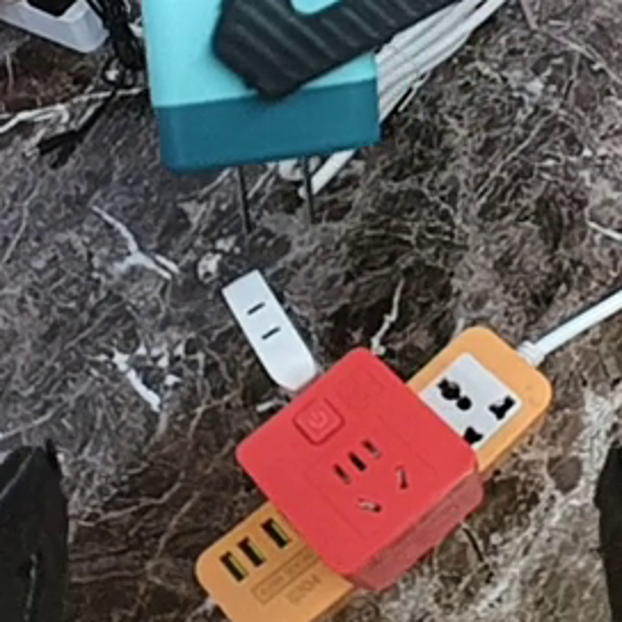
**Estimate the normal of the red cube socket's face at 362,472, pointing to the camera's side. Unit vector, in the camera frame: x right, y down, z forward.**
[-0.23, -0.42, -0.88]

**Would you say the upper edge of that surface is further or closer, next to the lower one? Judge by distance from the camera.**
Further.

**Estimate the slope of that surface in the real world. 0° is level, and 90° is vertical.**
3°.

